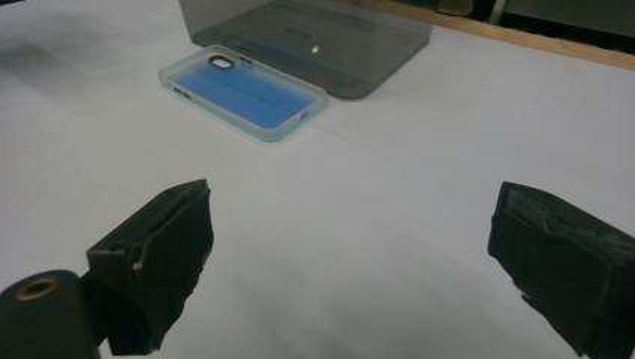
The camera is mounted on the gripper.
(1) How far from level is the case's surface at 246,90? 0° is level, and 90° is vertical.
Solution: 0 degrees.
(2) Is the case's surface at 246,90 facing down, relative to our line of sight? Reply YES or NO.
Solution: NO
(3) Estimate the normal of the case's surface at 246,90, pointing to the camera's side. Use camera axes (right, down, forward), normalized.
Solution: x=-0.01, y=-0.69, z=-0.73
